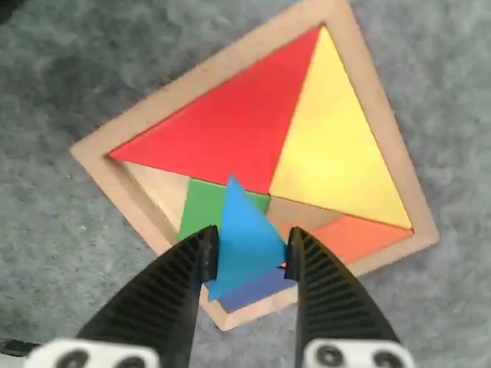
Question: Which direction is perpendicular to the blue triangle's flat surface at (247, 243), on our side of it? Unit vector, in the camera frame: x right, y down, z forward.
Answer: [-0.09, 0.03, -1.00]

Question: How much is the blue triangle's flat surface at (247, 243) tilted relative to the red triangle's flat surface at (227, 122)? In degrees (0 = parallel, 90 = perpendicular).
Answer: 23°

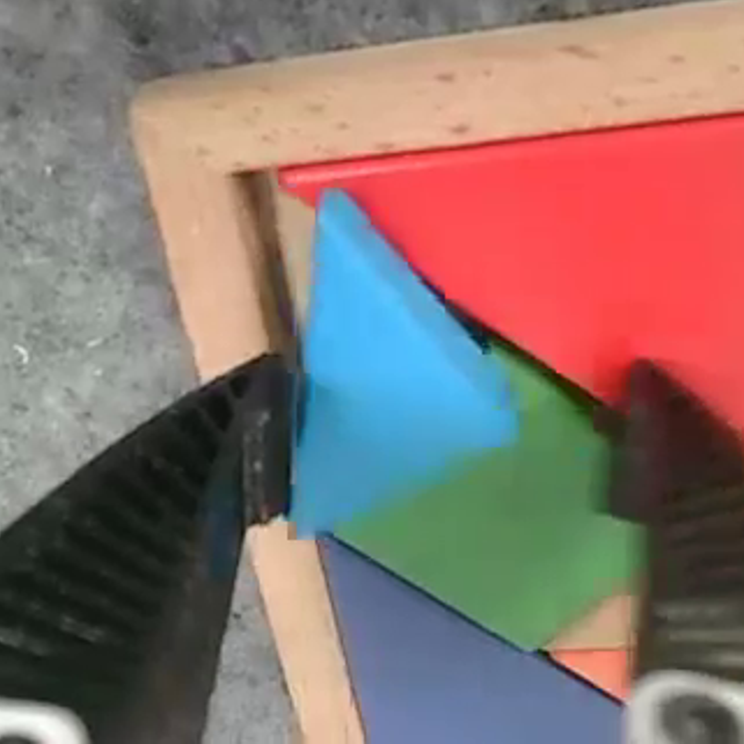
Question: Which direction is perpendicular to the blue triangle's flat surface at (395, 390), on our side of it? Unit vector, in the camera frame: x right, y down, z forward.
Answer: [0.08, 0.43, -0.90]

